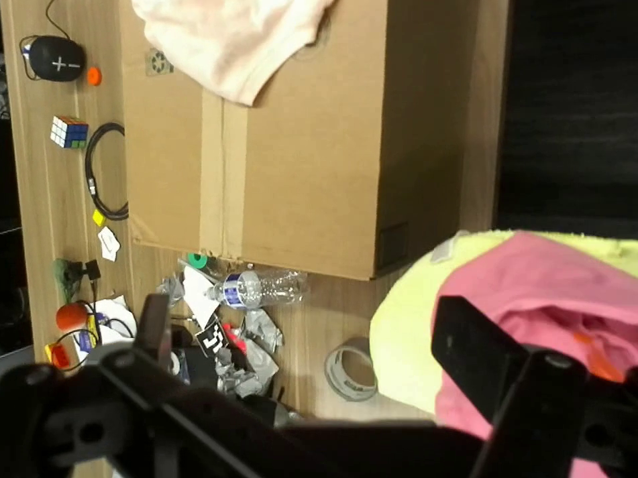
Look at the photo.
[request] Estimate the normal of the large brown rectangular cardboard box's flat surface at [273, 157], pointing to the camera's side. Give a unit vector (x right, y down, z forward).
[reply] (-0.50, 0.14, -0.86)
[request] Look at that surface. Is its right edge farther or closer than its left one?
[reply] closer
